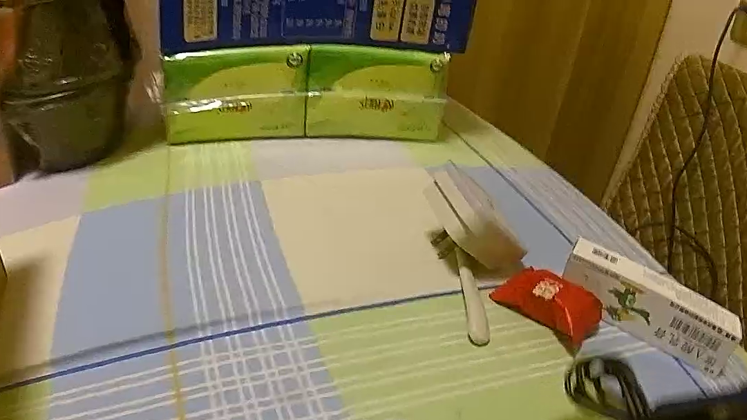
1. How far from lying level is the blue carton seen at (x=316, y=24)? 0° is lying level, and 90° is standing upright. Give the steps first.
Ends: right (x=471, y=38); left (x=161, y=34)
Axis, left to right (right, down, forward): x=0.97, y=-0.01, z=0.23
Up: x=0.11, y=-0.87, z=-0.47
Result: 0 degrees.
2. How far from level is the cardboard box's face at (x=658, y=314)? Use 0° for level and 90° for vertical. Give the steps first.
Normal (right, down, forward): x=-0.48, y=0.33, z=-0.81
Up: x=0.11, y=-0.87, z=-0.47
Result: 88 degrees.
